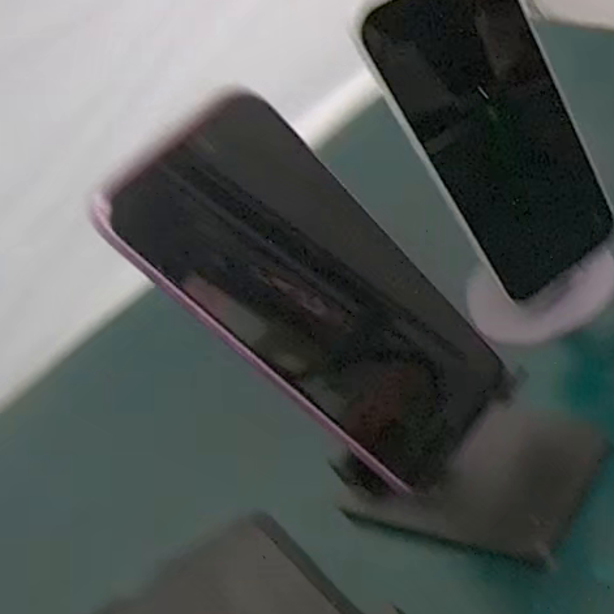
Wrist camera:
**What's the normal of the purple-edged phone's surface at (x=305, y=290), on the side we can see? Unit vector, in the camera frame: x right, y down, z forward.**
x=0.45, y=-0.11, z=-0.88

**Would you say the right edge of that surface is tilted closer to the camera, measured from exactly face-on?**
no

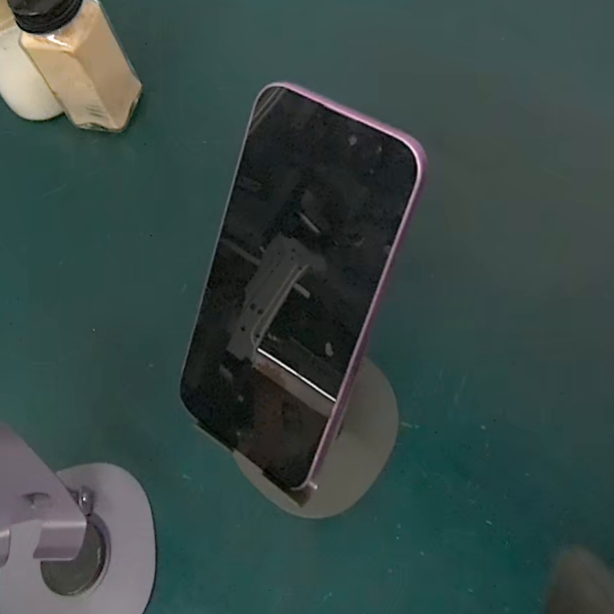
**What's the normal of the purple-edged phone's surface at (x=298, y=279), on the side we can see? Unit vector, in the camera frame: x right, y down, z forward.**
x=-0.47, y=0.28, z=-0.84

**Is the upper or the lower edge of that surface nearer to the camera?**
upper

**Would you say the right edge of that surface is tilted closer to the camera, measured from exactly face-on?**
yes

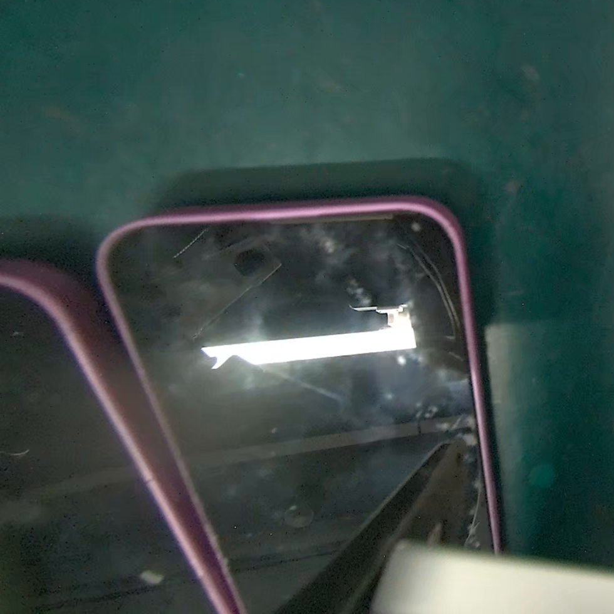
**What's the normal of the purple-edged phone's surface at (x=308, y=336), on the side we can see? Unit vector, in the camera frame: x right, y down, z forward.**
x=-0.35, y=0.48, z=-0.80

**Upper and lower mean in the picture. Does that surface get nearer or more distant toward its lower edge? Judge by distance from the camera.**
more distant

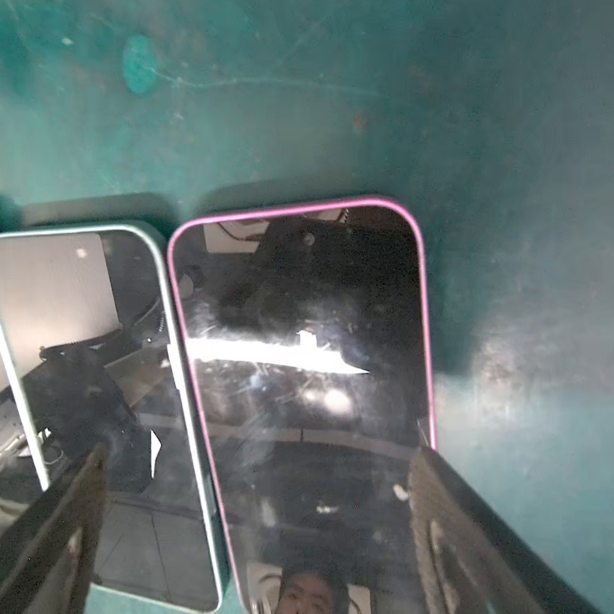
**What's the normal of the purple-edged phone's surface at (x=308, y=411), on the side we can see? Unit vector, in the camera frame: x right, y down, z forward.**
x=-0.17, y=0.40, z=-0.90

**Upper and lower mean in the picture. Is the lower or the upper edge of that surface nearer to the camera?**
upper

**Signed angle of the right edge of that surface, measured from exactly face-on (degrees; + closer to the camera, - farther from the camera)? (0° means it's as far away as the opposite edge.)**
12

